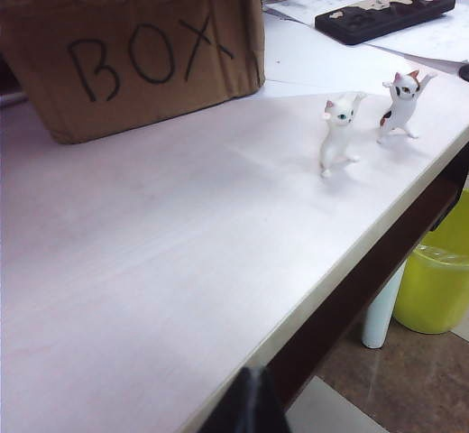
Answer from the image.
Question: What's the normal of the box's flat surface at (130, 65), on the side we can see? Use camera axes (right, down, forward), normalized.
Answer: x=0.39, y=0.56, z=-0.73

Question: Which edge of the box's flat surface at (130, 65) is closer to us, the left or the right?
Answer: the left edge

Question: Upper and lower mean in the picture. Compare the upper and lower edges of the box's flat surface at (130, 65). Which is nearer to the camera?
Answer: the upper edge

